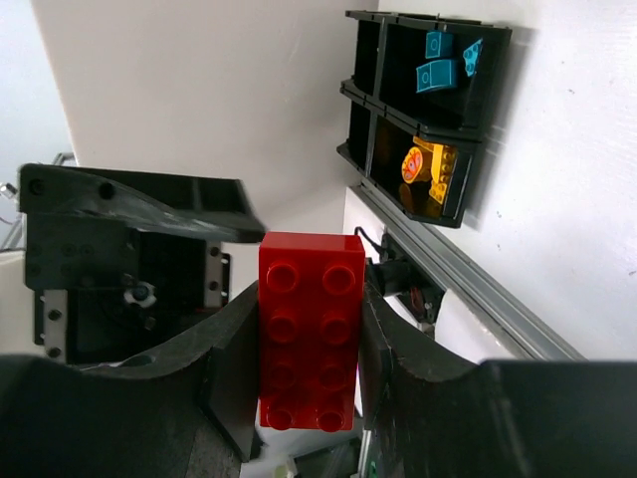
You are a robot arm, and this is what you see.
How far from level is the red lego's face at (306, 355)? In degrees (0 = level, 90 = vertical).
70 degrees
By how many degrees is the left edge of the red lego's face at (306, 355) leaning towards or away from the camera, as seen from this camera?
2 degrees away from the camera
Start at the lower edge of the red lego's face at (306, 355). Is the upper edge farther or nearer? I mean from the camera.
nearer
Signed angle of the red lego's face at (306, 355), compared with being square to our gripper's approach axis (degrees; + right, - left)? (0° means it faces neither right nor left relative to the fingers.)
2
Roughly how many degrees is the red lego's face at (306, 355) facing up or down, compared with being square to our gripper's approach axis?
37 degrees up
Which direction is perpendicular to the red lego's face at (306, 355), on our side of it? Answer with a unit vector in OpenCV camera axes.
(0.00, 0.23, -0.97)
